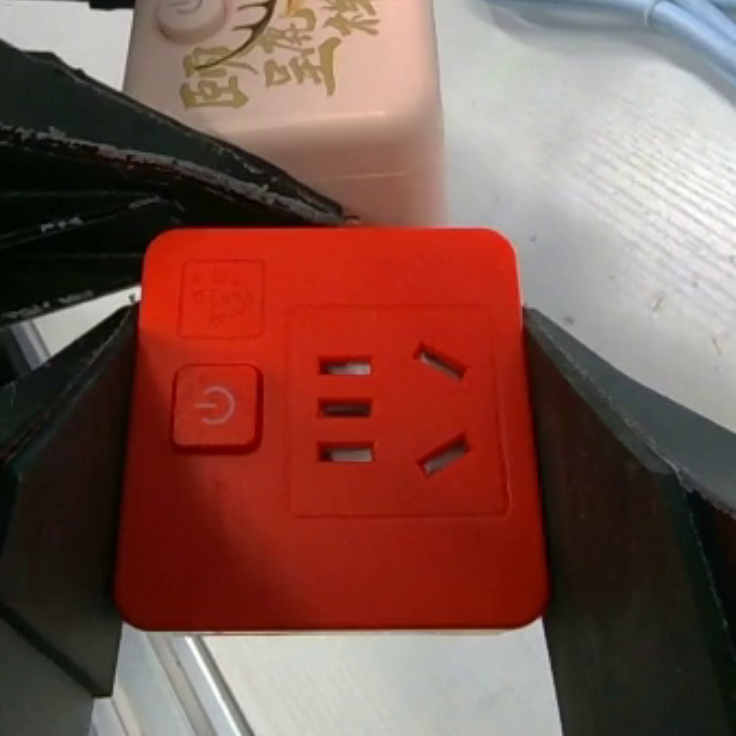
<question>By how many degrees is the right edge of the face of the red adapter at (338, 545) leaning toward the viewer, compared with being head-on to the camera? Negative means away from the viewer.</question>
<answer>0</answer>
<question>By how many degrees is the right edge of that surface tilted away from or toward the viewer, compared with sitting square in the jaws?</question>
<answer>0°</answer>
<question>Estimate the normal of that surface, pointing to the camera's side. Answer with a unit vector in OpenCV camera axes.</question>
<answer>(0.03, -0.25, -0.97)</answer>
